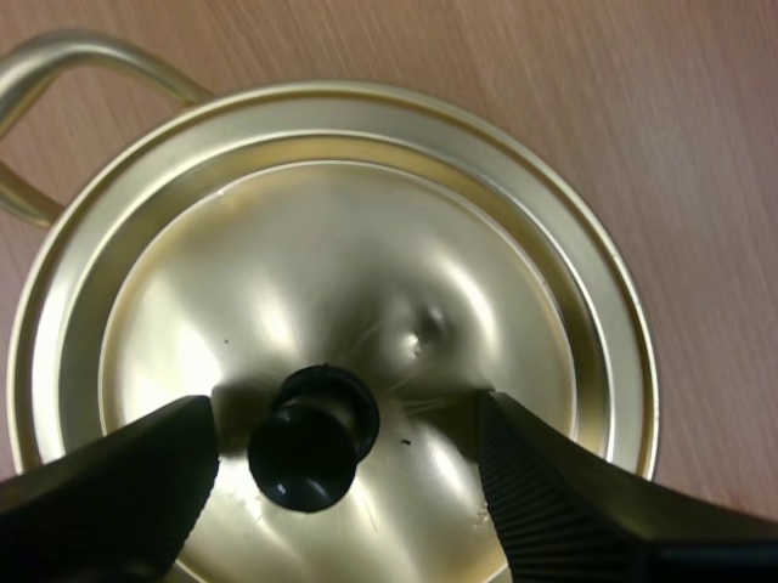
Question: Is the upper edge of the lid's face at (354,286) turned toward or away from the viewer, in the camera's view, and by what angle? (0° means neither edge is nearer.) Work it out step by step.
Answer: Normal (right, down, forward): [-0.09, 0.13, -0.99]
Result: 7° toward

